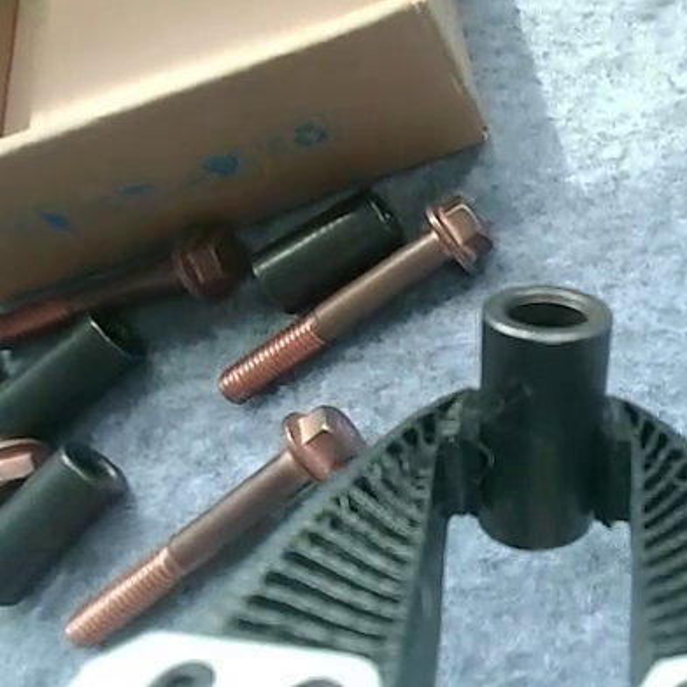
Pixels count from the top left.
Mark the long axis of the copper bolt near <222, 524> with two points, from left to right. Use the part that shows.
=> <73, 643> and <351, 422>
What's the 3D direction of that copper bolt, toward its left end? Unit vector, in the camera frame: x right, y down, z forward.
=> x=-0.74, y=0.61, z=0.30
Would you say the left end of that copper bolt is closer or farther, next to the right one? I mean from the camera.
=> farther
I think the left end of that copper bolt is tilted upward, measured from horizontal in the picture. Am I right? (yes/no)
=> no
